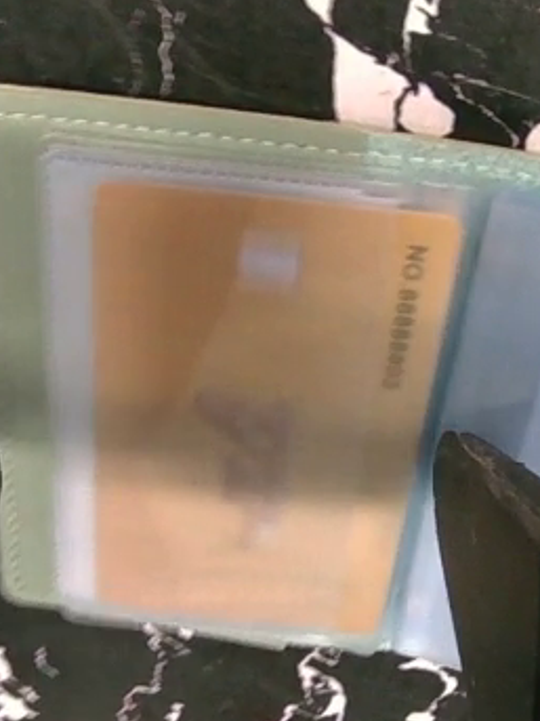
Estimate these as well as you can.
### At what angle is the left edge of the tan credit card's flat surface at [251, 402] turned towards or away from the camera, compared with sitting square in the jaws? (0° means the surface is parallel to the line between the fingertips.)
10° away from the camera.

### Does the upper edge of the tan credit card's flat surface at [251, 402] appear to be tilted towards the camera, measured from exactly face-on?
Yep.

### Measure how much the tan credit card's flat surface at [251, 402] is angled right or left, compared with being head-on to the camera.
12° left.

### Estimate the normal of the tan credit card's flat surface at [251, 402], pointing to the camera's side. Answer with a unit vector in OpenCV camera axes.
x=-0.16, y=0.52, z=-0.84

